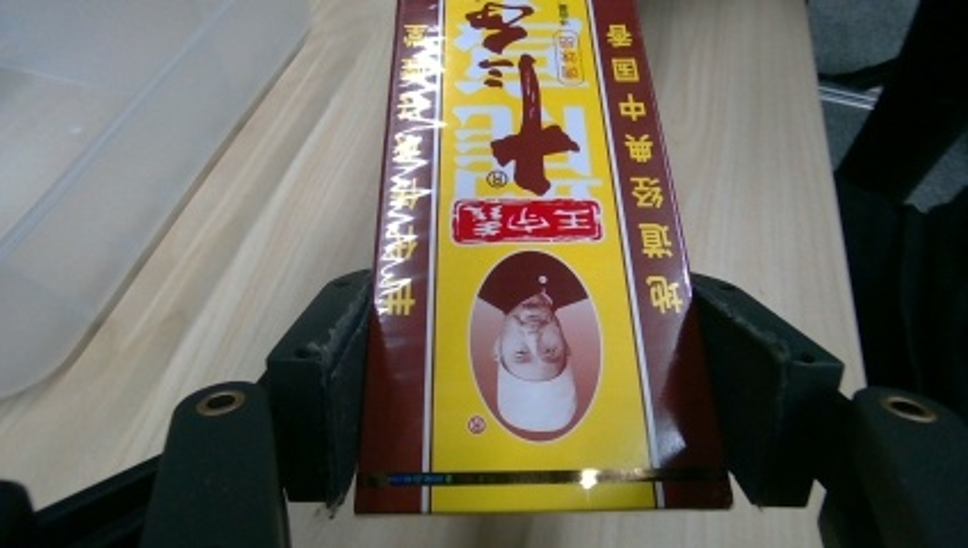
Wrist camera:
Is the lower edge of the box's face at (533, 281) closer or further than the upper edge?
Closer
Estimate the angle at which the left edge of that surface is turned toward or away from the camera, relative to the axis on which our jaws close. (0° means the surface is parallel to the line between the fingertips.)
1 degree toward the camera
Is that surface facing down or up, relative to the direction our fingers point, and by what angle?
42 degrees up
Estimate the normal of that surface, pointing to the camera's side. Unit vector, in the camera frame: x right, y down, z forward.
(0.01, -0.42, -0.91)
